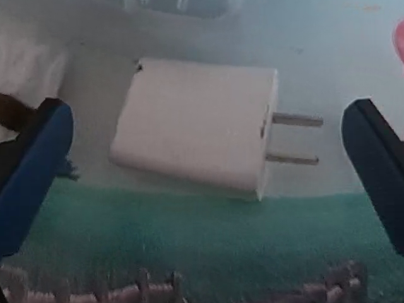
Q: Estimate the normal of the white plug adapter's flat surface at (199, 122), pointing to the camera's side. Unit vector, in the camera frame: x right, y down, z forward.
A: x=-0.23, y=-0.18, z=-0.96
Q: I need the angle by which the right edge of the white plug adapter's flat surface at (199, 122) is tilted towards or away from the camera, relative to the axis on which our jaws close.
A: Towards by 13 deg
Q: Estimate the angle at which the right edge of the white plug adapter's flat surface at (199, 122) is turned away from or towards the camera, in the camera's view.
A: Towards by 14 deg
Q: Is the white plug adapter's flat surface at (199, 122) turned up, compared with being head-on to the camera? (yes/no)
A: Yes
